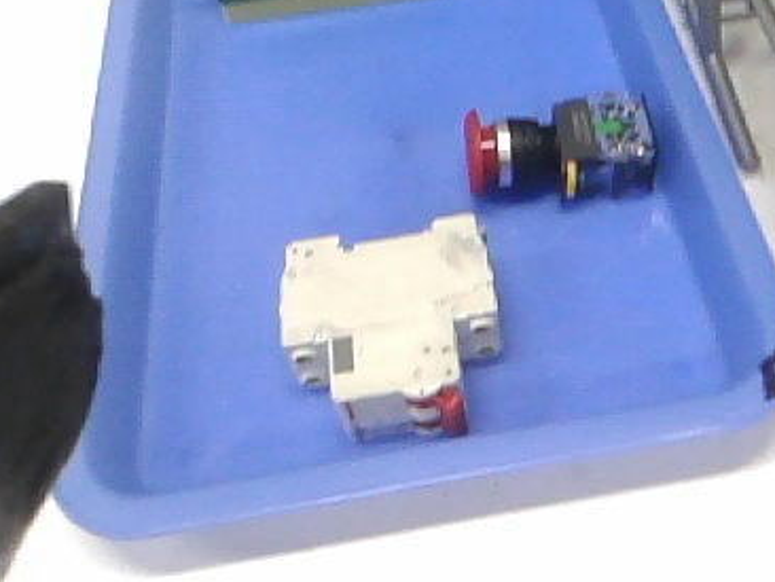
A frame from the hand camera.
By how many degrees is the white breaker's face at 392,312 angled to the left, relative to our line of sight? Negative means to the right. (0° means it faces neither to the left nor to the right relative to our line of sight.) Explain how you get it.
Normal (right, down, forward): (-0.13, -0.50, -0.86)
Result: 8

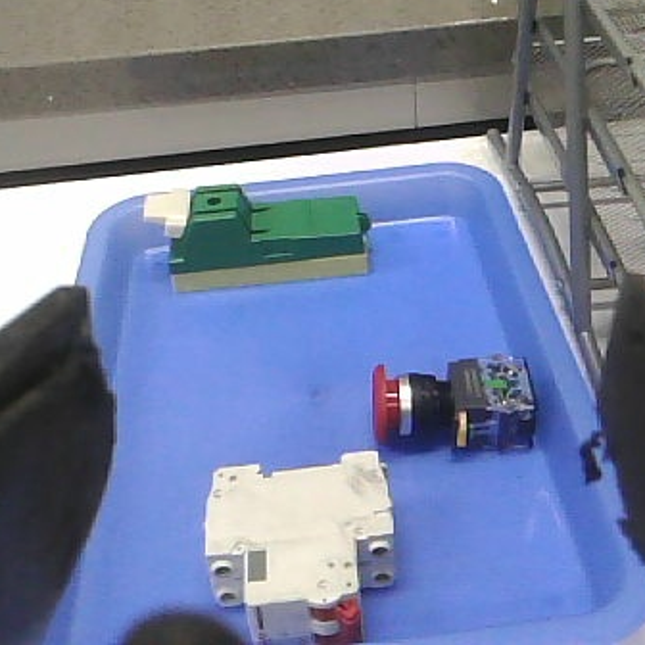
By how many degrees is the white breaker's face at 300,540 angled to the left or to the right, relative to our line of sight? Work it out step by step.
Normal (right, down, forward): (-0.07, -0.73, -0.68)
Result: Left by 6 degrees.

